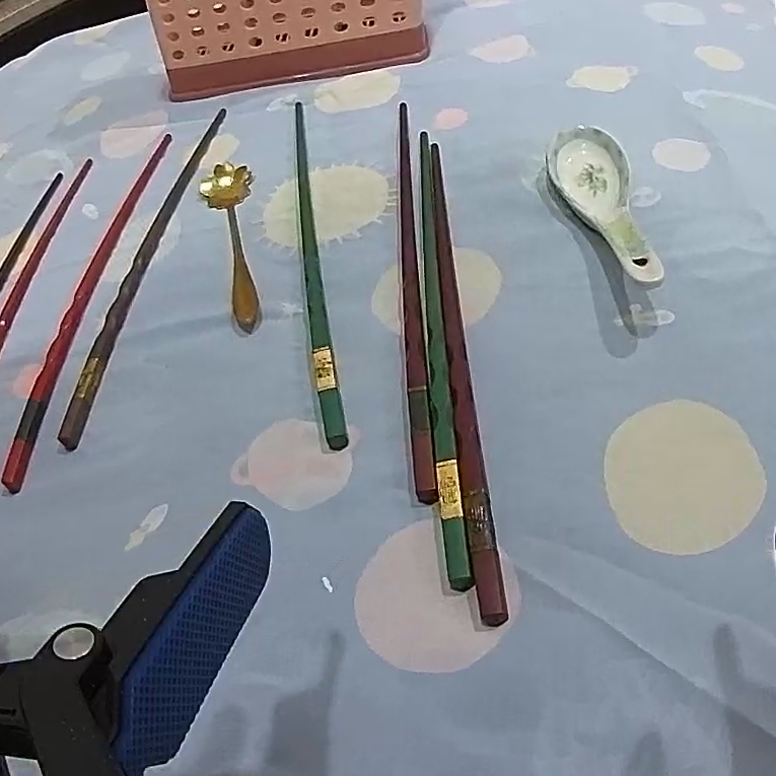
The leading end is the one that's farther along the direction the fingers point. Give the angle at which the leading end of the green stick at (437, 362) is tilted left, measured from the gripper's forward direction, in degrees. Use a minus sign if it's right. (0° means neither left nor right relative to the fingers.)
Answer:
10
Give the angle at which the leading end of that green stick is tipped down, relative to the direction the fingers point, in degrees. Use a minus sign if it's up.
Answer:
-33
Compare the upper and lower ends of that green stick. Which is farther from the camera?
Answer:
the upper end
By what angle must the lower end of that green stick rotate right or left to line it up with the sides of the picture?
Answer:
turn it 5 deg left
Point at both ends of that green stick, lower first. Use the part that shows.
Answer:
(460, 591) and (422, 133)
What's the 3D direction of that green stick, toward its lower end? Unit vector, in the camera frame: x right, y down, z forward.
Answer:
(0.01, 0.79, -0.61)
